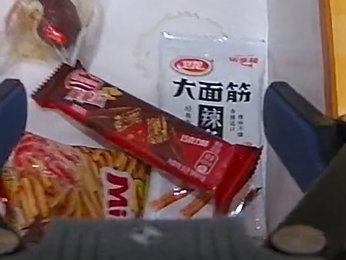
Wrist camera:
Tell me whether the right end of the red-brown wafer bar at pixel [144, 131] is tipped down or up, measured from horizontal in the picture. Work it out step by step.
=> Ends: right [246, 185]; left [45, 72]
Result: down
